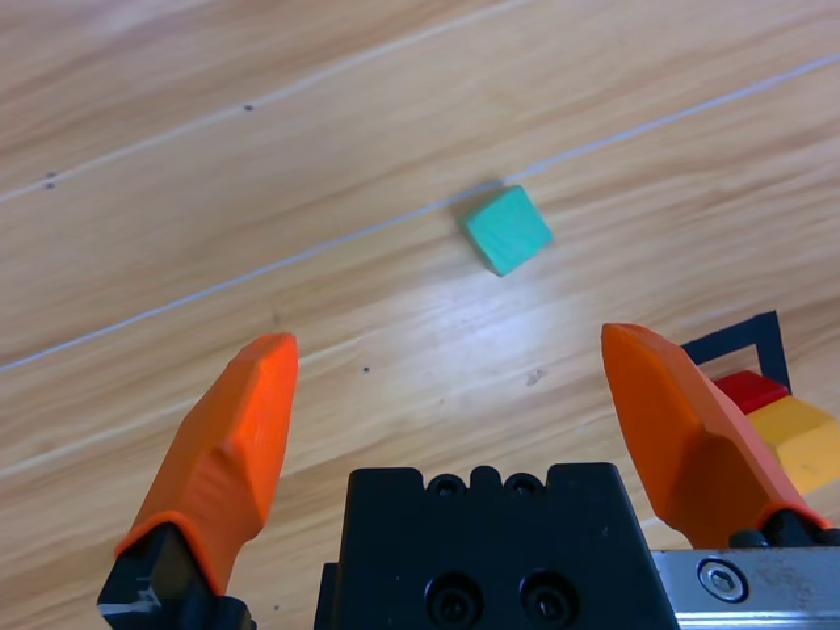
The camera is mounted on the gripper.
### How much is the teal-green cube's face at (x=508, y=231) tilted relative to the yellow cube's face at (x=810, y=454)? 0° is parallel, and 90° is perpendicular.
1 degree.

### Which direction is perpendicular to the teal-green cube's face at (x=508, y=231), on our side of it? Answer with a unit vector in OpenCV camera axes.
[0.03, 0.19, -0.98]

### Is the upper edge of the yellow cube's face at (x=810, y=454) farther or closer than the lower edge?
Closer.

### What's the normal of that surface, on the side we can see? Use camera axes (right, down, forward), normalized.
[0.05, 0.20, -0.98]

